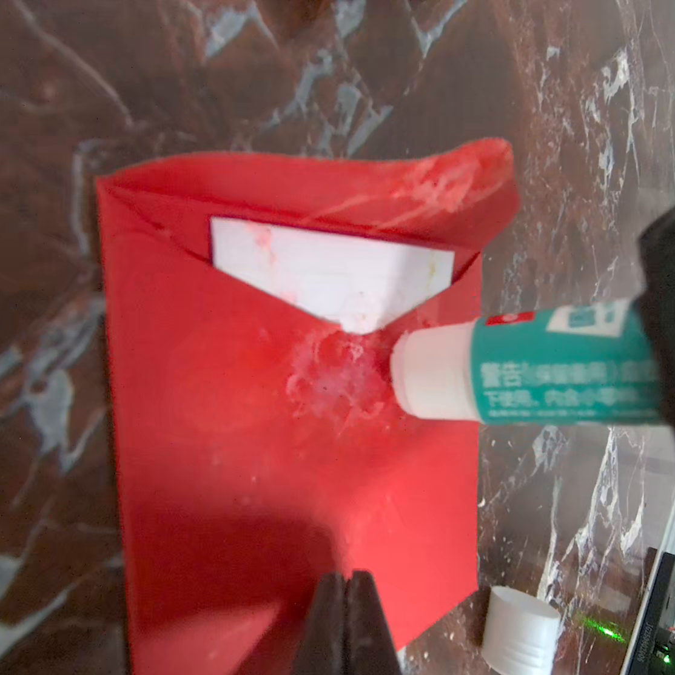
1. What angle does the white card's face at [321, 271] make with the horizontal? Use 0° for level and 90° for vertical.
5 degrees
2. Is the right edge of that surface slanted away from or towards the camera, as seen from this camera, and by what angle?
36 degrees away
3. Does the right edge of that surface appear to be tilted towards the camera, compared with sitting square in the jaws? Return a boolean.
false
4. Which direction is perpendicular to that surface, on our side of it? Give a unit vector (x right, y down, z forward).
[0.62, 0.09, -0.78]
